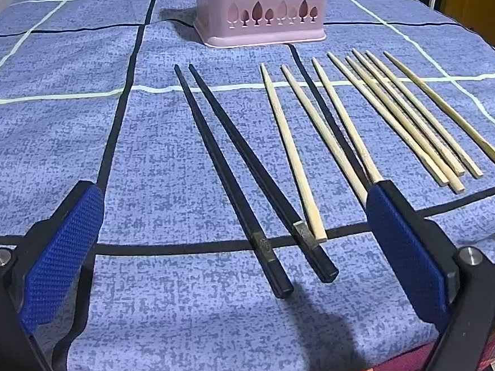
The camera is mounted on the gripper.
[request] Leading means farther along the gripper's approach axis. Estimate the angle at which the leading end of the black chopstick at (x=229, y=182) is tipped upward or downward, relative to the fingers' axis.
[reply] 15° up.
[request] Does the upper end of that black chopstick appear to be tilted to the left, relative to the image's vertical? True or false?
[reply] True.
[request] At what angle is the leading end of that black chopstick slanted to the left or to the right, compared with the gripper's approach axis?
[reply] 20° left.
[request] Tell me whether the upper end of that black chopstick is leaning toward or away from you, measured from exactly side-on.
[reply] Away.
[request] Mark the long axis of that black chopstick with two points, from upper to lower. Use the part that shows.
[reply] (x=174, y=65) and (x=287, y=297)
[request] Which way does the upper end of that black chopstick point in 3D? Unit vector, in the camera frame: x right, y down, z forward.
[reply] x=-0.36, y=-0.69, z=0.63
